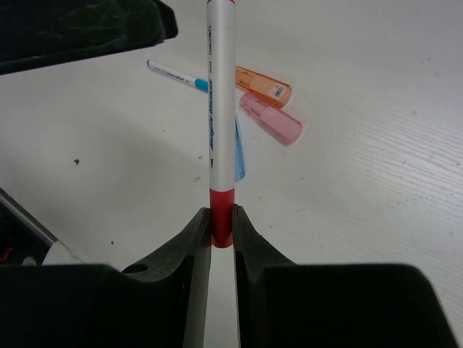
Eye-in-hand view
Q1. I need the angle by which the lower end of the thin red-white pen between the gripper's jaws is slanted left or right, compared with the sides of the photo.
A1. 1 degree right.

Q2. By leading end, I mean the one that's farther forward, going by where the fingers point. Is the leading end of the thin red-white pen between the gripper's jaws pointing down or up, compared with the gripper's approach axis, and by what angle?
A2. 50 degrees up.

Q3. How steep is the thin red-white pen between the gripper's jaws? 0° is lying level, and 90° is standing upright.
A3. 19 degrees.

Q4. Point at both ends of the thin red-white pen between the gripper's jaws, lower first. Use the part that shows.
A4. (223, 247) and (220, 0)

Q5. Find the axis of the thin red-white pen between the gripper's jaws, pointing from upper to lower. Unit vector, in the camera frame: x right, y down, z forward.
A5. (0.01, 0.99, 0.17)

